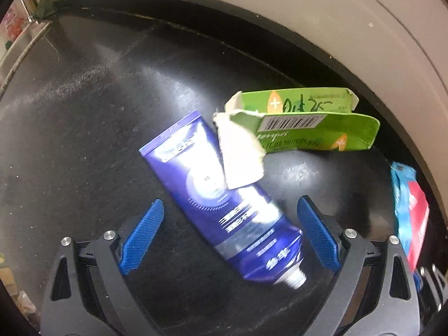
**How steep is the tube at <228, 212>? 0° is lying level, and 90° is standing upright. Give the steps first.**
Ends: upper <161, 131>; lower <302, 284>
Axis, lower to upper (right, down, forward): x=-0.65, y=-0.75, z=0.04
Up: x=0.09, y=-0.14, z=-0.99
Result: 0°.

